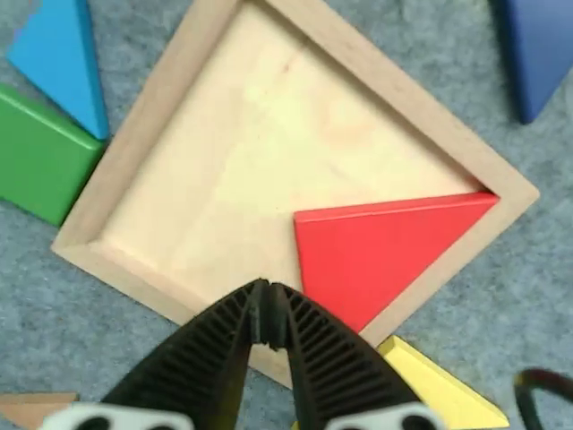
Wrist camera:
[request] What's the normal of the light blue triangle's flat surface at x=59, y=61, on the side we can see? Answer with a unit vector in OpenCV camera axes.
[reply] x=-0.01, y=0.38, z=-0.93
